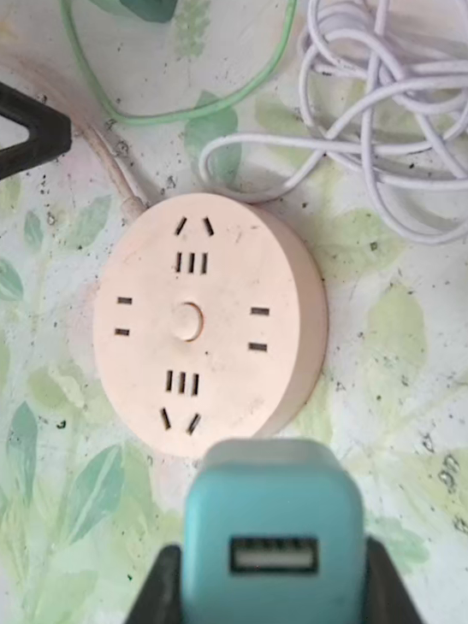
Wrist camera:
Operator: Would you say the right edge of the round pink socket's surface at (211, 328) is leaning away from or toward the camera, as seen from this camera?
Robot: toward
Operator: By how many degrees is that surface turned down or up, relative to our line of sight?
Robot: 0 deg
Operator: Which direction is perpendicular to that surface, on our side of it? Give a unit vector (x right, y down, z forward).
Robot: [-0.47, -0.03, -0.88]
